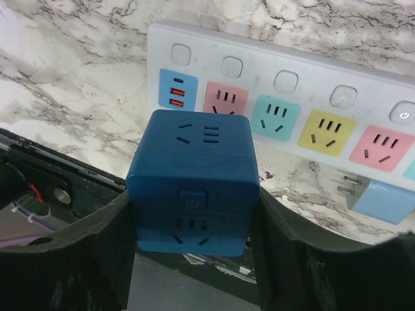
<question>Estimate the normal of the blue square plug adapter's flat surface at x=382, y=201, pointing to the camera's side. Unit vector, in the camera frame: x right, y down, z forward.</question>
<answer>[-0.32, 0.51, -0.80]</answer>
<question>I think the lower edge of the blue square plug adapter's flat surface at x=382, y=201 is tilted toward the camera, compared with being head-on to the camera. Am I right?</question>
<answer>No.</answer>
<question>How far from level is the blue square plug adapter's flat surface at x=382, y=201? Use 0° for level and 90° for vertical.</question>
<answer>2 deg.</answer>
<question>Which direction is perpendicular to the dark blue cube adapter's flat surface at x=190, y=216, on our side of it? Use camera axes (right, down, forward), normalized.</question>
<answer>[-0.03, 0.55, -0.84]</answer>
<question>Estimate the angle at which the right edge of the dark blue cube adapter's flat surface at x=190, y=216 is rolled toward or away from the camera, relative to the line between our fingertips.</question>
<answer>1 deg toward.</answer>
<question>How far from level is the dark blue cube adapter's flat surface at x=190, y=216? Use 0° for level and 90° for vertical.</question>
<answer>15 deg.</answer>
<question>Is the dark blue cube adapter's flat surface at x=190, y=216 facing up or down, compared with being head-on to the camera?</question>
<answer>Down.</answer>
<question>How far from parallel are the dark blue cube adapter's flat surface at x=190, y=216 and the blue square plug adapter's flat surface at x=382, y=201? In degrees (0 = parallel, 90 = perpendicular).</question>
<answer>17 deg.</answer>
